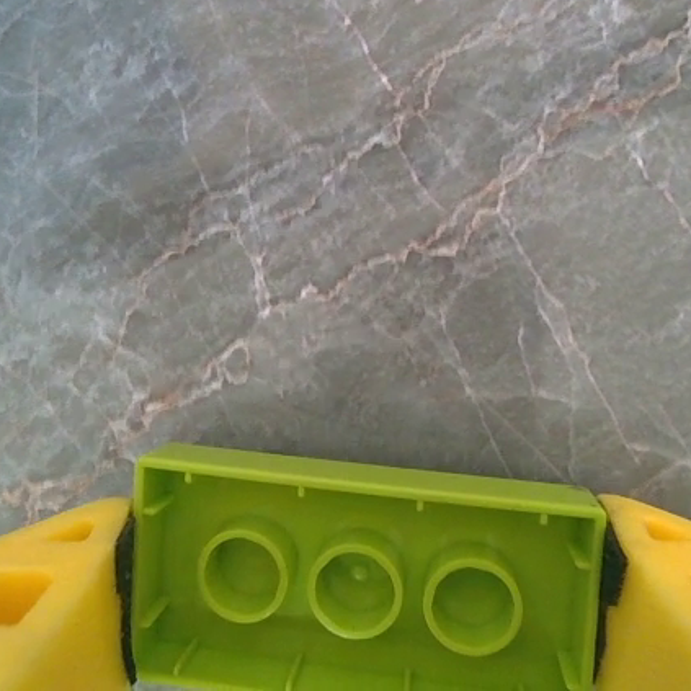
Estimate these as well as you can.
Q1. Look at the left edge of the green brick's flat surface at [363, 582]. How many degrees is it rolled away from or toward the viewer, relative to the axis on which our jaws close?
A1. 7° away from the viewer.

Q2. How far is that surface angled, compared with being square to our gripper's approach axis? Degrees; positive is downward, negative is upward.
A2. -27

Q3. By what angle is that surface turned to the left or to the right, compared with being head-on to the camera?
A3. 8° to the left.

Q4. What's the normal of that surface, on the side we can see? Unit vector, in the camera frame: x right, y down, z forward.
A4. (-0.16, 0.07, -0.99)

